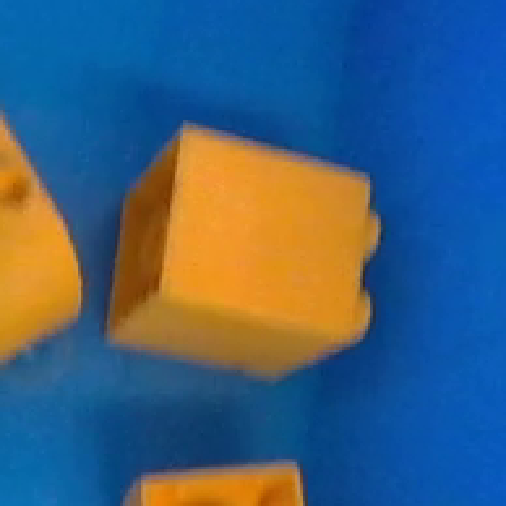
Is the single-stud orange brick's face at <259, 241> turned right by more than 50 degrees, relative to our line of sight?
No.
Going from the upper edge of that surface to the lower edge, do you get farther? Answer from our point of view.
No.
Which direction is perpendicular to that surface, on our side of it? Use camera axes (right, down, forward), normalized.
x=0.43, y=-0.29, z=-0.85
